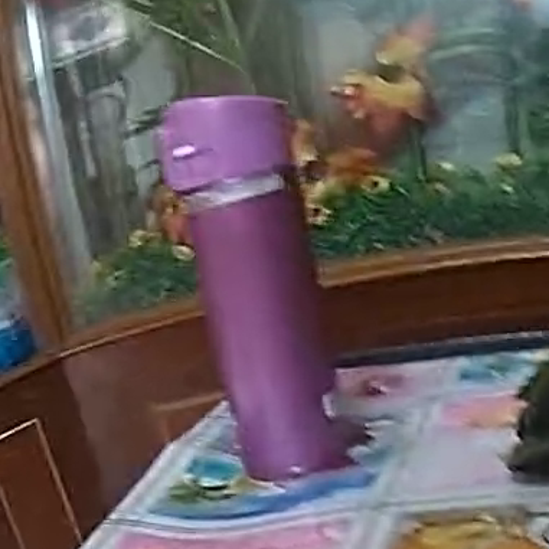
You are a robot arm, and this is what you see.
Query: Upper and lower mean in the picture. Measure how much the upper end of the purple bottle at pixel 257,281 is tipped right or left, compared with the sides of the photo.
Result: left by 13°
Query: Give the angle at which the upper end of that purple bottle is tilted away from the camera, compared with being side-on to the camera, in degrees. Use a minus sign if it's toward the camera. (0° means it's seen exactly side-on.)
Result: -8
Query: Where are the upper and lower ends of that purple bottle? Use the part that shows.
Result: 217,89 and 304,477
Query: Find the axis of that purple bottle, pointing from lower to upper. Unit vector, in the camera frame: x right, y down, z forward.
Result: [-0.24, -0.96, -0.13]
